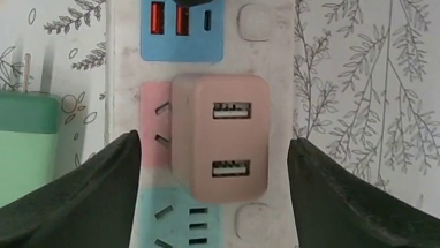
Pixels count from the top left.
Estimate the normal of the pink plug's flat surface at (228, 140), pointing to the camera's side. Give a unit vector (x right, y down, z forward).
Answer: (0.27, 0.09, -0.96)
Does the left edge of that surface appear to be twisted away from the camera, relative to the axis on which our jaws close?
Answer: No.
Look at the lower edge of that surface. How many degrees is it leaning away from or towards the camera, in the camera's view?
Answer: 8 degrees away.
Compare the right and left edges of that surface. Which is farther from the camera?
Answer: Right.
